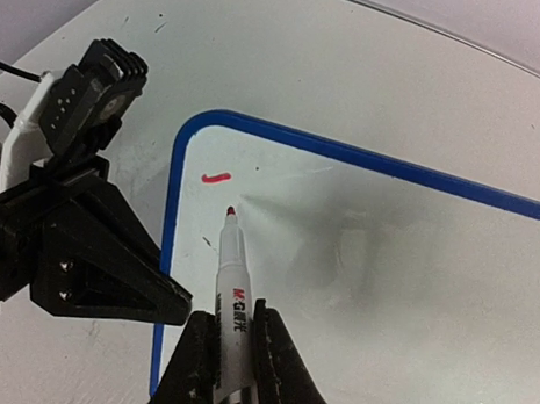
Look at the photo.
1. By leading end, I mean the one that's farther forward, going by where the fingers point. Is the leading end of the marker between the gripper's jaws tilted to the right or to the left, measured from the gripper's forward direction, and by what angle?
left by 1°
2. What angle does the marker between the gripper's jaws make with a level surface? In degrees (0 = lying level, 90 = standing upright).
32°
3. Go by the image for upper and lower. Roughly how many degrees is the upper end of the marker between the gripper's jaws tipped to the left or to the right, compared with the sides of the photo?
left by 2°
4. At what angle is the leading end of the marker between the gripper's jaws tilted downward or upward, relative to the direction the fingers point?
down by 9°
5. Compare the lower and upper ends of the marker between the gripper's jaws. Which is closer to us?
lower
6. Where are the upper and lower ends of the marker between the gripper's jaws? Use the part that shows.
(229, 207) and (236, 403)
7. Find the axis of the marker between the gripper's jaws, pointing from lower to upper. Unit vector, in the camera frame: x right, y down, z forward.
x=-0.11, y=-0.47, z=0.88
